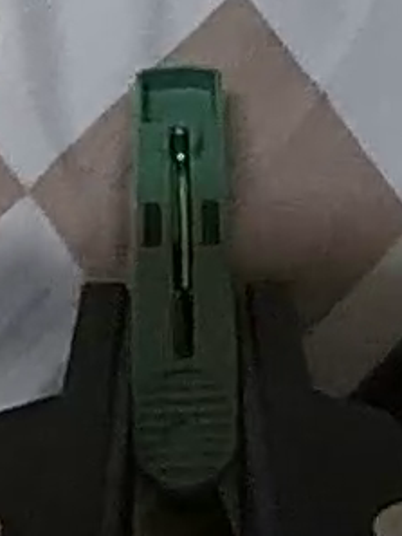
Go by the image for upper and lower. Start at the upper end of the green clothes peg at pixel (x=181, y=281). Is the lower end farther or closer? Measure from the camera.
closer
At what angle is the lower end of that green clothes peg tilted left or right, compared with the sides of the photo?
1 degree right
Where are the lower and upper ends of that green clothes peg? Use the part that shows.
(x=184, y=495) and (x=177, y=67)
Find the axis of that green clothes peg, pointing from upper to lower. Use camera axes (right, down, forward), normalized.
[0.02, 0.92, -0.40]
